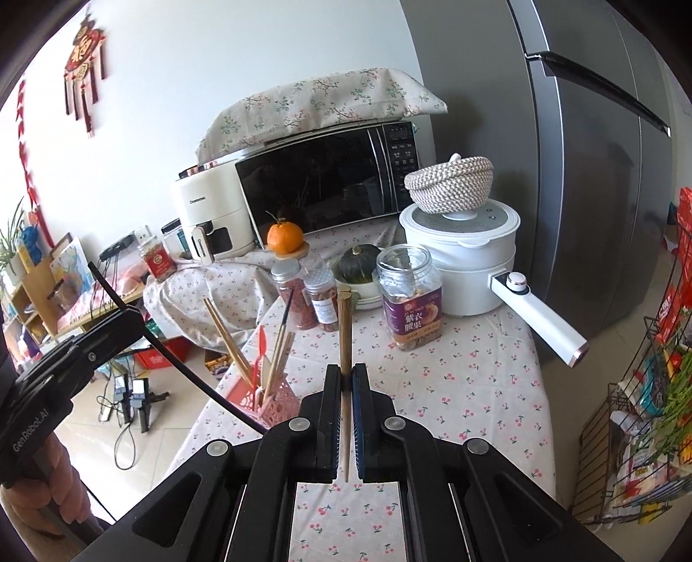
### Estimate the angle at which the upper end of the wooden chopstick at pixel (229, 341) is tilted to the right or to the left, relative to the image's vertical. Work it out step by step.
Ends: upper (205, 297); lower (255, 384)
Result: To the left by 30 deg

